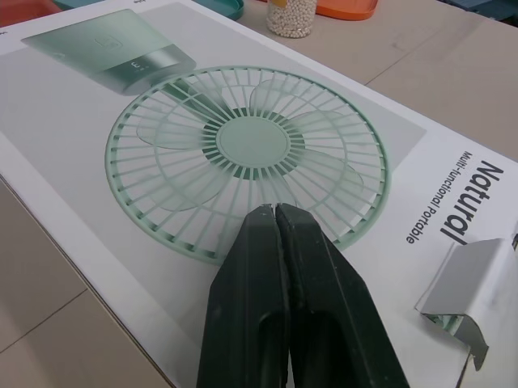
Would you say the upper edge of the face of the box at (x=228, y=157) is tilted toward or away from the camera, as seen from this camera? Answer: away from the camera
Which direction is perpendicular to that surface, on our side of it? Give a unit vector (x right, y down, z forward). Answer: (0.09, -0.61, -0.79)
